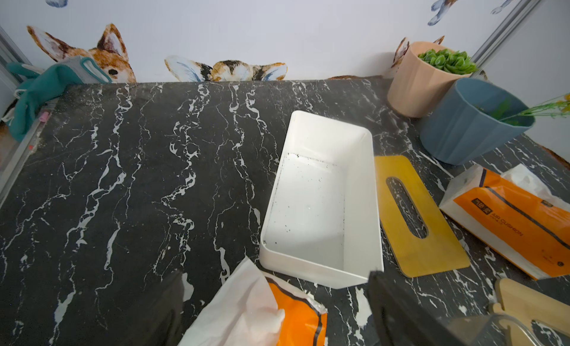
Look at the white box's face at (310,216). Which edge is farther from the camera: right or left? right
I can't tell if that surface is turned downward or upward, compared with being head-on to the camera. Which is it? up
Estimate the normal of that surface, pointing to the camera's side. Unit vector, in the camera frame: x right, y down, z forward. (0.15, -0.56, -0.81)
